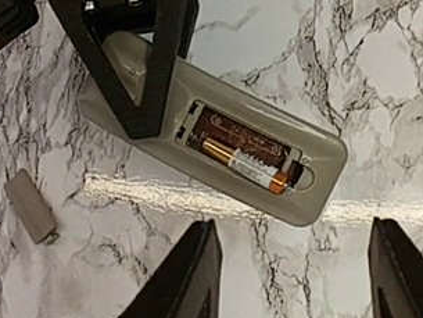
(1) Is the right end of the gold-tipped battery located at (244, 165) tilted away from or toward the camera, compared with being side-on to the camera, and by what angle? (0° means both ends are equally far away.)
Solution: 4° toward the camera
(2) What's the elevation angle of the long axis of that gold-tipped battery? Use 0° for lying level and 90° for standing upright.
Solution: 8°
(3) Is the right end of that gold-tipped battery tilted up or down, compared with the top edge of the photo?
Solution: down
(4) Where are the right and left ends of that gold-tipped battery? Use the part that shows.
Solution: (287, 187) and (202, 142)
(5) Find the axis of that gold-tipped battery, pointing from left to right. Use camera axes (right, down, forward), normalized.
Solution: [0.87, 0.48, -0.13]
